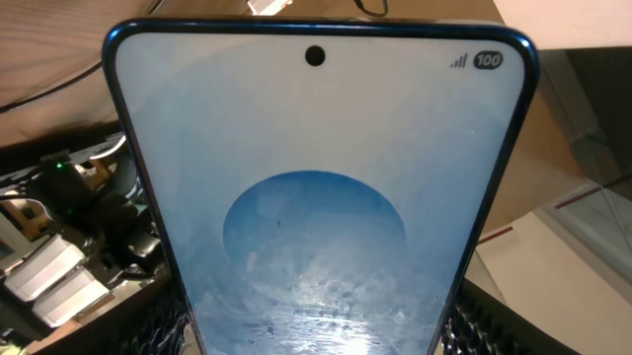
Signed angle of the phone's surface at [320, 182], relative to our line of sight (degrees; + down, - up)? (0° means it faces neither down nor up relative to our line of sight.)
30
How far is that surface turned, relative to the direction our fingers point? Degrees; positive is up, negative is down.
-3
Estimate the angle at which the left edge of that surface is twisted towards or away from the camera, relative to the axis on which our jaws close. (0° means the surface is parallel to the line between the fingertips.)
Away by 2°.
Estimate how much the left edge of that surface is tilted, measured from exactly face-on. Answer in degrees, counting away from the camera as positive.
3
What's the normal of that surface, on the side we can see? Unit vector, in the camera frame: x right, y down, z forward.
x=-0.05, y=0.49, z=-0.87
